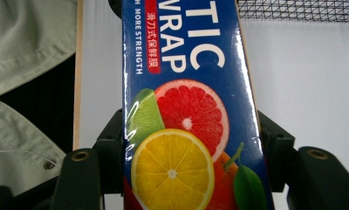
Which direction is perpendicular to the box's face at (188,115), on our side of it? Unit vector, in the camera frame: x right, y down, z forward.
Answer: (0.03, -0.23, -0.97)
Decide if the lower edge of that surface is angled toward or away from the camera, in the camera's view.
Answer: Toward.
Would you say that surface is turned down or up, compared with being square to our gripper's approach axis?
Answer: Up.
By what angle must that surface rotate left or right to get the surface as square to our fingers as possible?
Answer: 0 deg.
